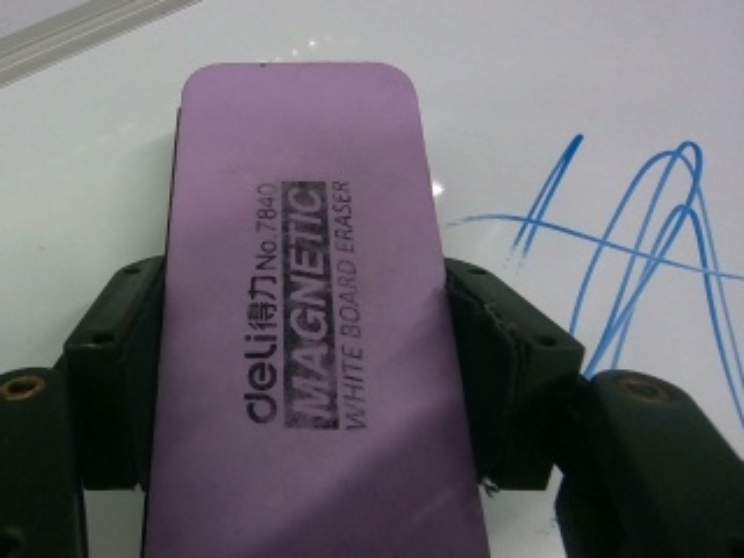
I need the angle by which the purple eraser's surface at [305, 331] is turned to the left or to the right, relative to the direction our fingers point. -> 0 deg.
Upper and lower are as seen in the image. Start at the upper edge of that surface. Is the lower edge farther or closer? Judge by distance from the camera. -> Closer.
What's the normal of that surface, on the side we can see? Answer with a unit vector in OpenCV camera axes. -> [0.21, -0.37, -0.90]
